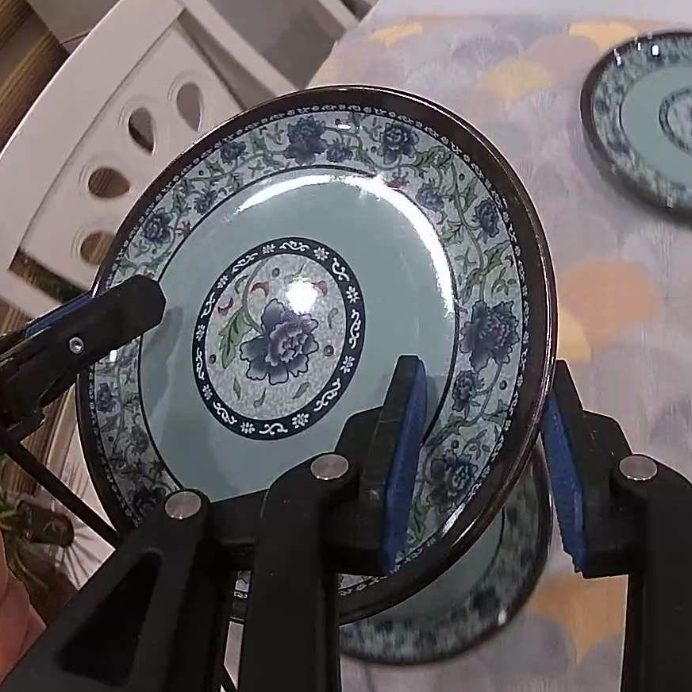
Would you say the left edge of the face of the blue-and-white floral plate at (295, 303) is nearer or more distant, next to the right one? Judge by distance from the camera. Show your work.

Normal (right, down, forward): (-0.47, -0.17, -0.87)
Result: more distant

